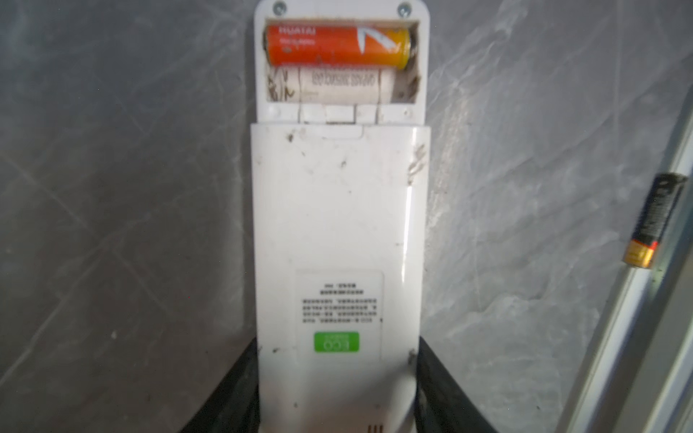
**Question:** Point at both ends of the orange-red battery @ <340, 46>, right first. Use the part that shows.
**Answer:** <415, 48> and <265, 45>

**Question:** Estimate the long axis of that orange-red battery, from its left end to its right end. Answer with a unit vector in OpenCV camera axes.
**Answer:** (0.99, -0.03, 0.12)

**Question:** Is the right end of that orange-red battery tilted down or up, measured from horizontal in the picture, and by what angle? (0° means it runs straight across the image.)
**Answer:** 1 degree down

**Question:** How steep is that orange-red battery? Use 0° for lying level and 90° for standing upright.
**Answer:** 3 degrees

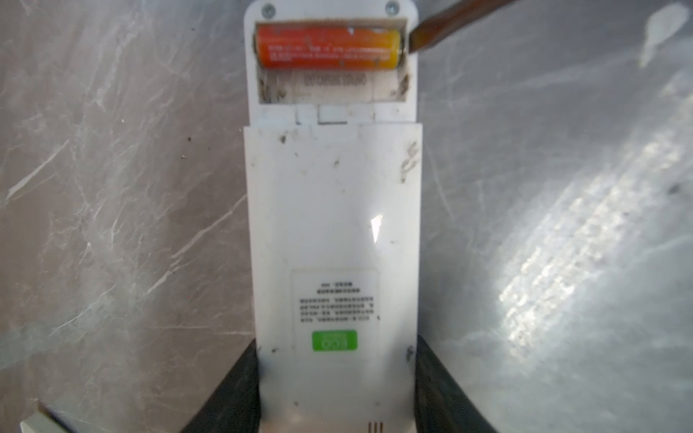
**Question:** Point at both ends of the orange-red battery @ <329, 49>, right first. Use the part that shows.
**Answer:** <402, 51> and <255, 47>

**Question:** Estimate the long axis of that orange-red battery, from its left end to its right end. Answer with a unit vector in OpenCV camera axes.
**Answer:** (1.00, 0.03, 0.02)

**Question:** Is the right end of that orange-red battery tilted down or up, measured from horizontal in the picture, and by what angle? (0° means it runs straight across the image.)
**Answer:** 1 degree down

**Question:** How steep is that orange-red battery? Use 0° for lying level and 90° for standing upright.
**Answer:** 20 degrees

